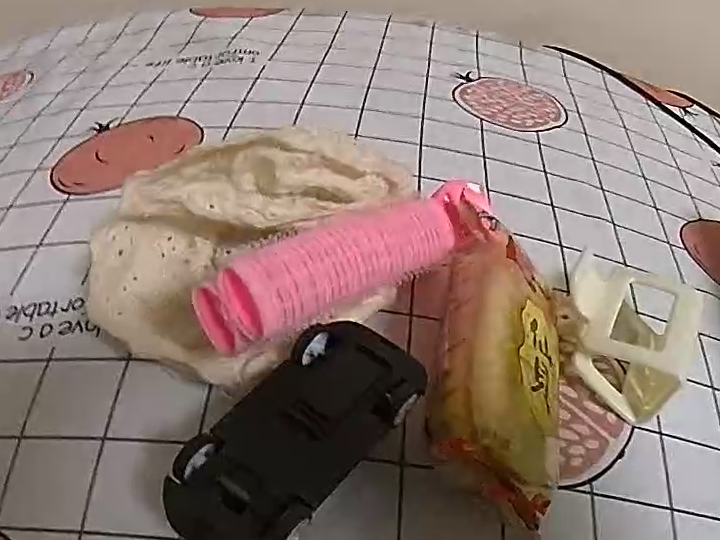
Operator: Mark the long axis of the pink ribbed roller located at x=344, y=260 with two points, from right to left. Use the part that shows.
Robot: x=491, y=207 and x=203, y=328
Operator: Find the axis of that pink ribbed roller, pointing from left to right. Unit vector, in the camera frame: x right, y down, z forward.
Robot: [0.61, -0.28, 0.74]
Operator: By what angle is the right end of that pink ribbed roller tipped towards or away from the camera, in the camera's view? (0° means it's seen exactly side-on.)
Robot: Away by 50°
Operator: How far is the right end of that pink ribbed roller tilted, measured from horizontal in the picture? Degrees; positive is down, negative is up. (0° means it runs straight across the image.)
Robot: -23
